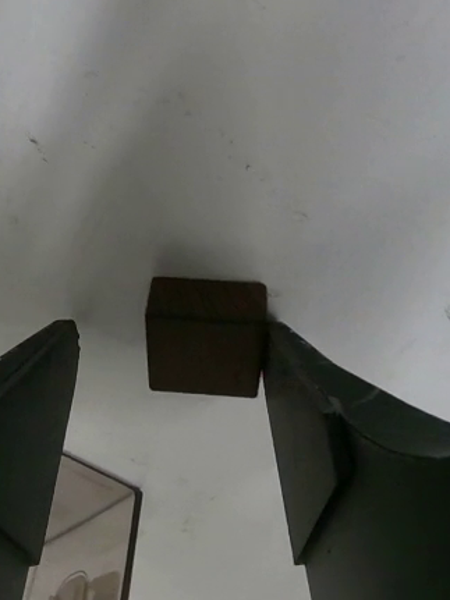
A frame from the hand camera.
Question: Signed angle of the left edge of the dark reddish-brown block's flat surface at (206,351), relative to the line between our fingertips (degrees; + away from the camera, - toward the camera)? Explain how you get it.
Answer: Normal (right, down, forward): [-0.04, 0.70, -0.72]
Line between the fingertips: [1.00, -0.01, 0.07]
Result: 6

